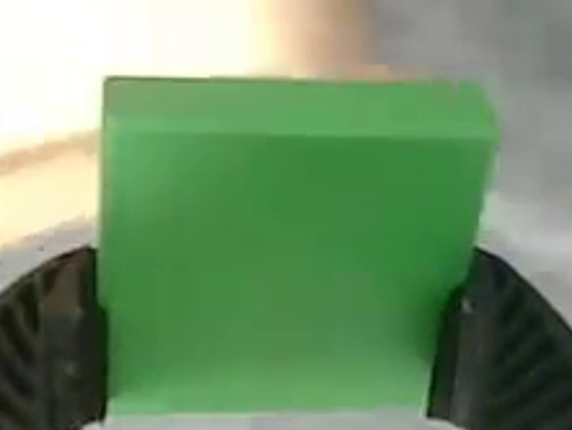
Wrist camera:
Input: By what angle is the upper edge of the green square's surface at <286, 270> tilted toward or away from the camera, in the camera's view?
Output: toward the camera by 38°
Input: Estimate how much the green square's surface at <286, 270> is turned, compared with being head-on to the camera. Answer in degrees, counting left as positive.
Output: -4
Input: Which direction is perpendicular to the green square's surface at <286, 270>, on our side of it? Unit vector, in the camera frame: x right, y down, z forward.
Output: [0.06, 0.58, -0.81]
